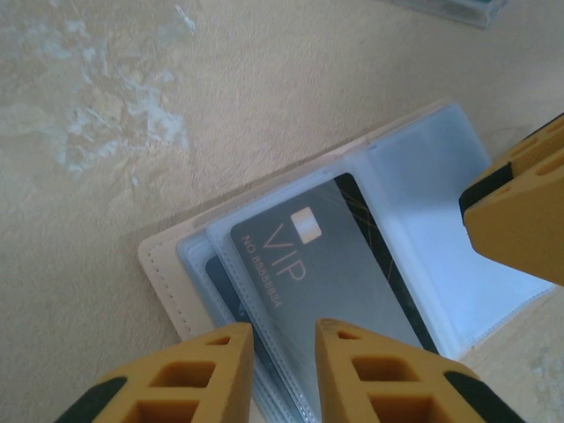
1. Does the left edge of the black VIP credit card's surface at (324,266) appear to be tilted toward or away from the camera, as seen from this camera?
toward
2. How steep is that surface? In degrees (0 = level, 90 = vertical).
1°
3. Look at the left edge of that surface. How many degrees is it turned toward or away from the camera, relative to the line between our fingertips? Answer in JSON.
{"direction": "toward", "degrees": 22}
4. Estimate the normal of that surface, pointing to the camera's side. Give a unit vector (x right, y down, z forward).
[0.39, -0.17, -0.91]
